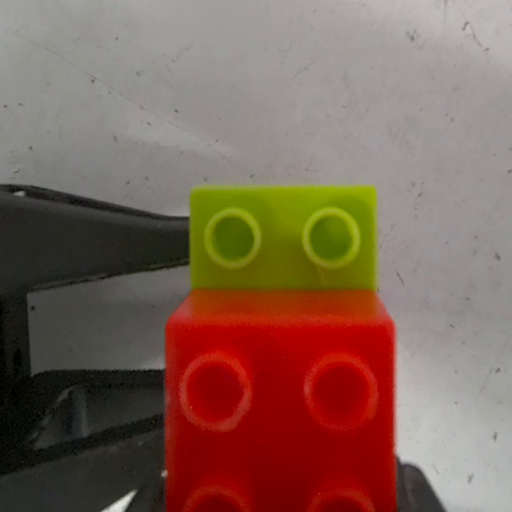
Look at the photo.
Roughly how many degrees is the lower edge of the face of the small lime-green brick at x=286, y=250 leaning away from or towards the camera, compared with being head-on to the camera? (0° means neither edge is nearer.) Away by 12°.
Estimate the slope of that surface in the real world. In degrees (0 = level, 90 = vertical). 9°.
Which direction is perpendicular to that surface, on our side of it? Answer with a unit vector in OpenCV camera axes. (-0.04, 0.21, -0.98)
